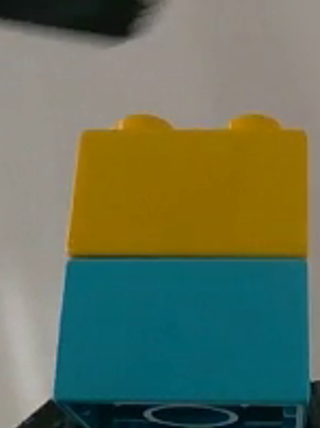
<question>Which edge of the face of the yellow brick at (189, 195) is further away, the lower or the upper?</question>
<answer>Upper</answer>
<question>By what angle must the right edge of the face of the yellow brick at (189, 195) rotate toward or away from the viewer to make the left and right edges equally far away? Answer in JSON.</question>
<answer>{"turn": "away", "degrees": 3}</answer>
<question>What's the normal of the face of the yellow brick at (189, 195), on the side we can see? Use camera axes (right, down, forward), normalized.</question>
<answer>(-0.08, -0.43, -0.90)</answer>
